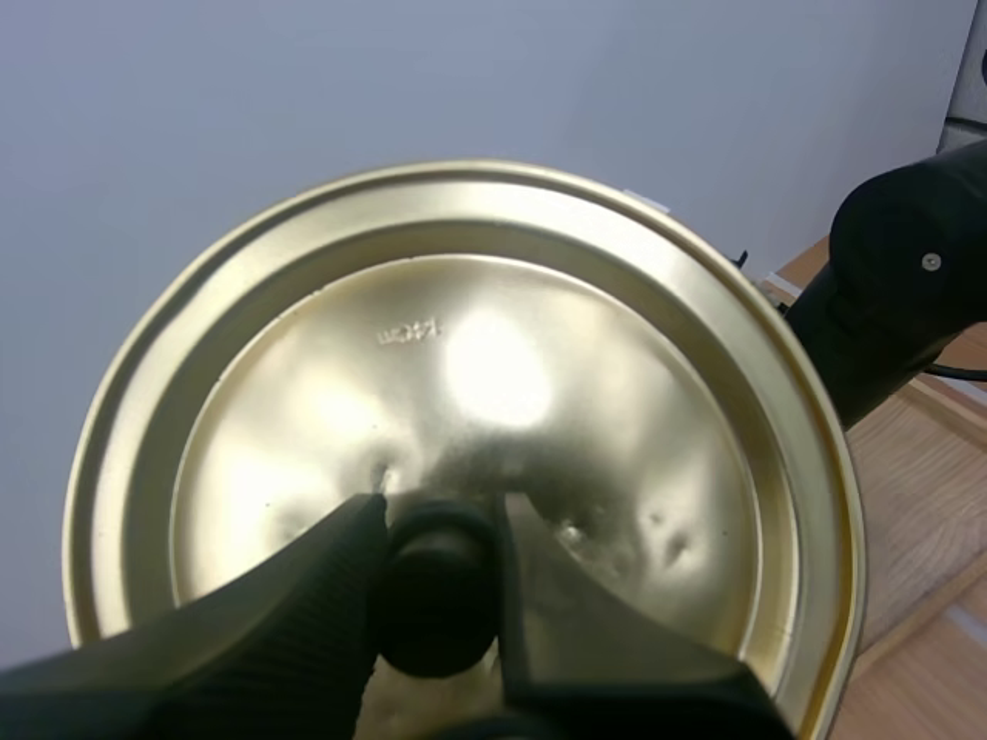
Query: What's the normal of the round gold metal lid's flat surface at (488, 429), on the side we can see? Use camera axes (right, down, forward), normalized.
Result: (-0.05, -0.01, -1.00)
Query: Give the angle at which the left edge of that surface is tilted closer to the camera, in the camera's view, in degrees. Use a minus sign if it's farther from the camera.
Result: -3
